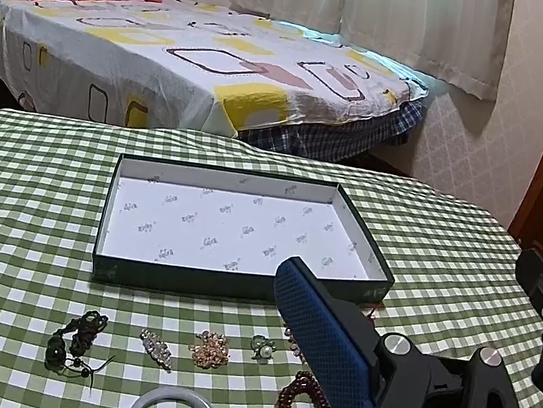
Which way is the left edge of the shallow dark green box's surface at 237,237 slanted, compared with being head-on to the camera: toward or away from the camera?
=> Toward.
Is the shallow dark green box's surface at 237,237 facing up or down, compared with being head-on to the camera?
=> Up.
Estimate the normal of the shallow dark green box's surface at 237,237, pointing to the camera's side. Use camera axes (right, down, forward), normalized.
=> x=0.28, y=-0.82, z=-0.50
